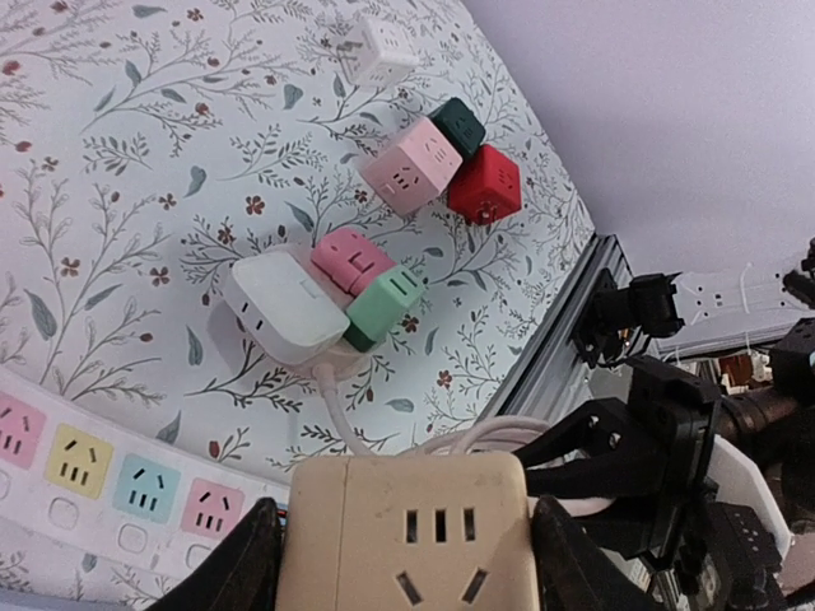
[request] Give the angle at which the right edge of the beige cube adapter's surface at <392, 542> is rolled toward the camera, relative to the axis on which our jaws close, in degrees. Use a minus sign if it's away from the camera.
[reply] 0
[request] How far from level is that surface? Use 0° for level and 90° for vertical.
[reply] 43°
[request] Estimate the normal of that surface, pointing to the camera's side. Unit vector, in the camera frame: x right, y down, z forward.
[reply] (0.01, -0.58, -0.81)
